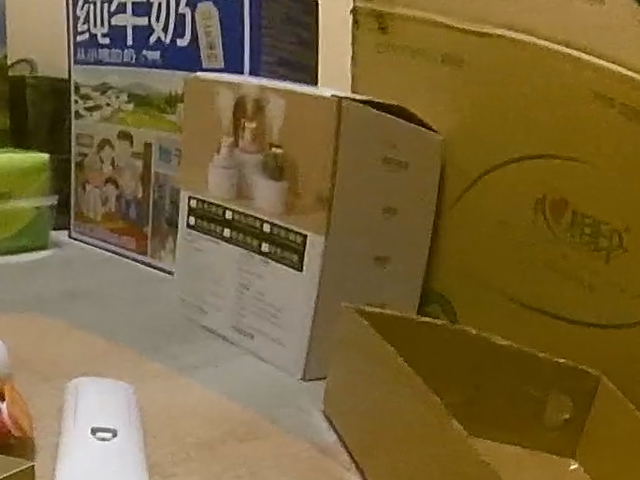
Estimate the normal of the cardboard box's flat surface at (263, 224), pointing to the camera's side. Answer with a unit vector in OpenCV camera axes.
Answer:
x=-0.60, y=0.00, z=-0.80
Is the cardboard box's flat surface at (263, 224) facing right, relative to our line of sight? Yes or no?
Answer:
no
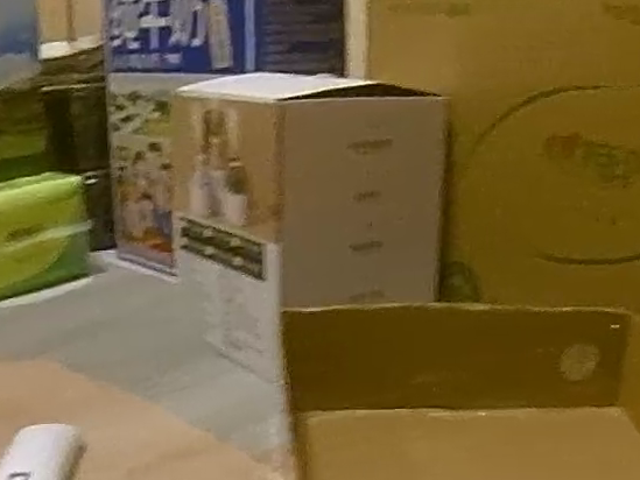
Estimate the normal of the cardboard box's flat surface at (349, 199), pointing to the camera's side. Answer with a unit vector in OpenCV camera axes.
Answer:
x=0.59, y=0.19, z=-0.78
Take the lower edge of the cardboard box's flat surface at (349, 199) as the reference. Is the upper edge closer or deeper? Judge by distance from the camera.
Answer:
closer
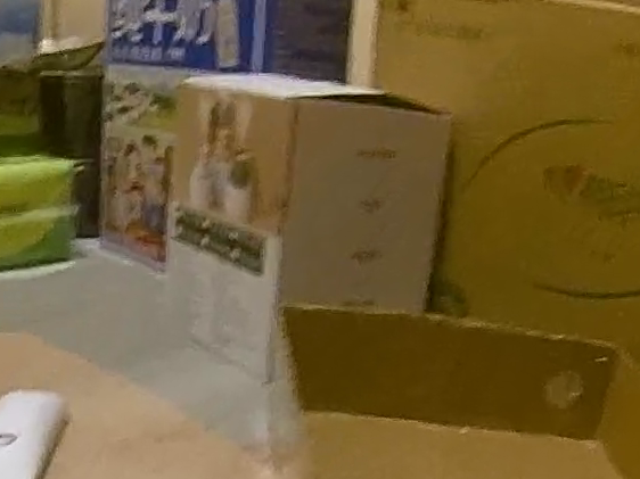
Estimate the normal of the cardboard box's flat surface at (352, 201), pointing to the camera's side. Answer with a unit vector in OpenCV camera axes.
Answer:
x=0.61, y=0.23, z=-0.76
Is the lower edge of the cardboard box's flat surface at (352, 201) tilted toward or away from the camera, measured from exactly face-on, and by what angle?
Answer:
15 deg away
